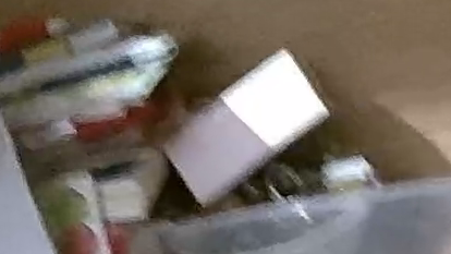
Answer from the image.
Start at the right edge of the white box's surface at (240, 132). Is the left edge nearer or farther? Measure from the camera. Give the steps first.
Normal (right, down, forward): x=-0.20, y=0.10, z=-0.97
Result: Farther

